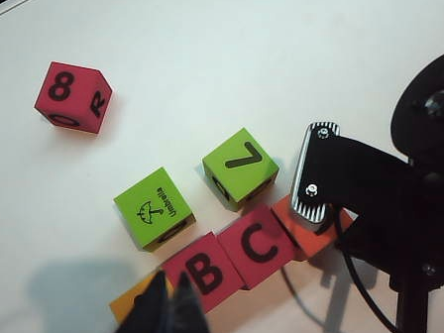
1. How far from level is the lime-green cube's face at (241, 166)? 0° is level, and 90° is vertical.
1 deg
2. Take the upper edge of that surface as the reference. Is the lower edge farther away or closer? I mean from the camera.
Closer
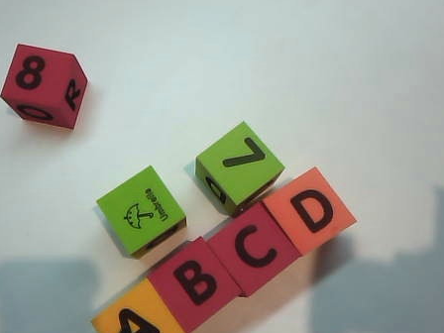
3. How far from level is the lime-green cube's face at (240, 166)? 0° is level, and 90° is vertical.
1 deg
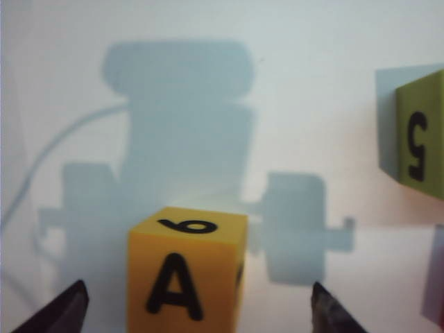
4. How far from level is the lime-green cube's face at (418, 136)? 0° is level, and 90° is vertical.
86 deg
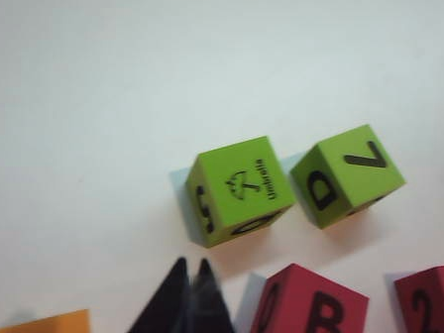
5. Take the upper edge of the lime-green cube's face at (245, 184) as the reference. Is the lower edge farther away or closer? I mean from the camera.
Closer
